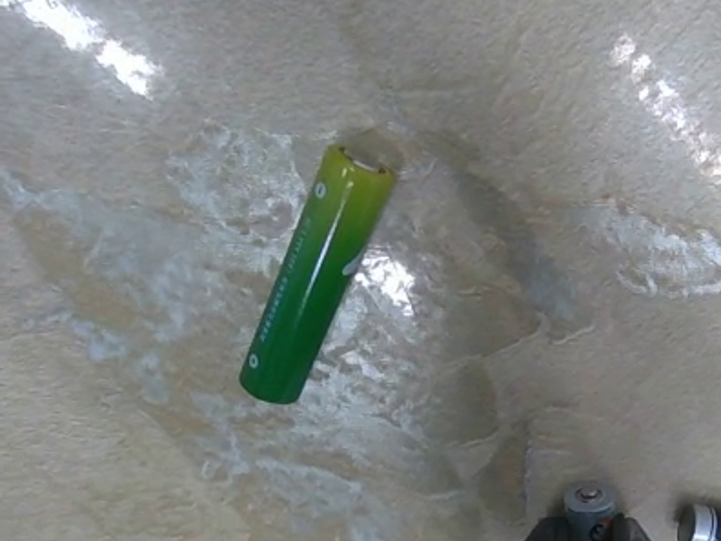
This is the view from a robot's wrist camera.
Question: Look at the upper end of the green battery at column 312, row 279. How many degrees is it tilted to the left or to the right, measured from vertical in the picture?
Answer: to the right by 21°

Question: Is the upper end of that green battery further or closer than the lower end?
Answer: closer

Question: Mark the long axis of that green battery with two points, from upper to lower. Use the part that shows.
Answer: column 360, row 155 and column 265, row 401

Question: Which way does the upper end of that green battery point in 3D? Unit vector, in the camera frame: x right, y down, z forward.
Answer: (0.37, -0.86, -0.35)

